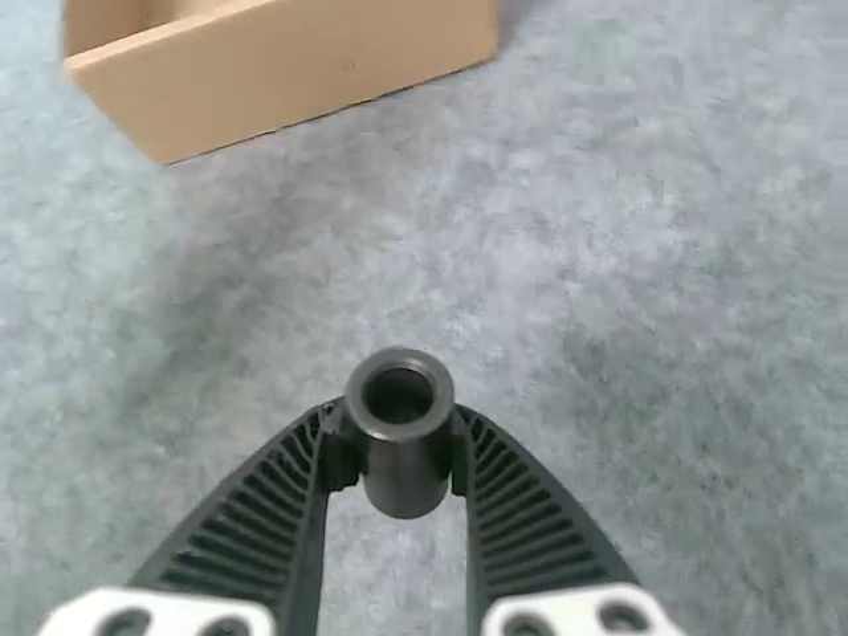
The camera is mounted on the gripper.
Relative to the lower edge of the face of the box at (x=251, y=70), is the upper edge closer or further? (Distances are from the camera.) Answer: Closer.
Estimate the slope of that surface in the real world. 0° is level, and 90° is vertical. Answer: 89°.
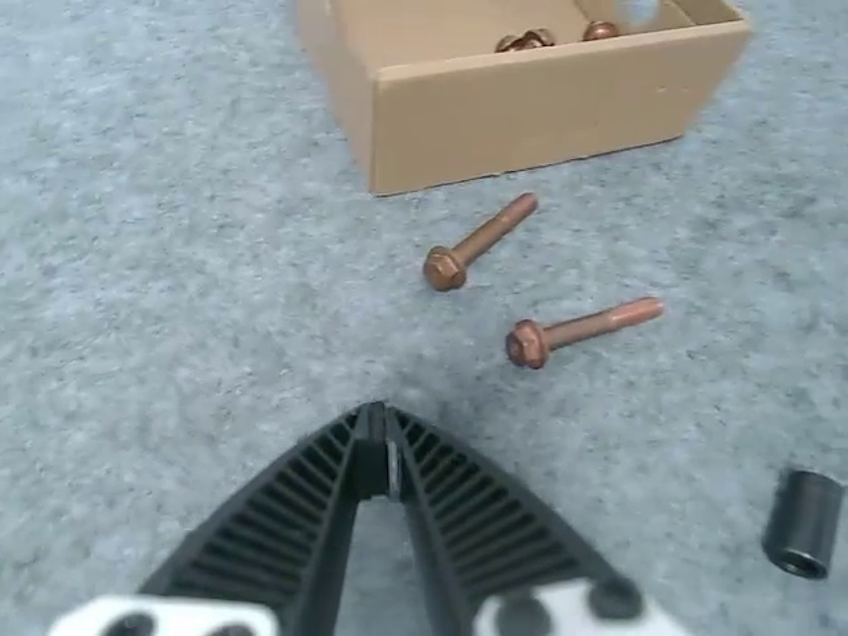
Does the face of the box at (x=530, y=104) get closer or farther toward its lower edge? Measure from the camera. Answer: Farther.
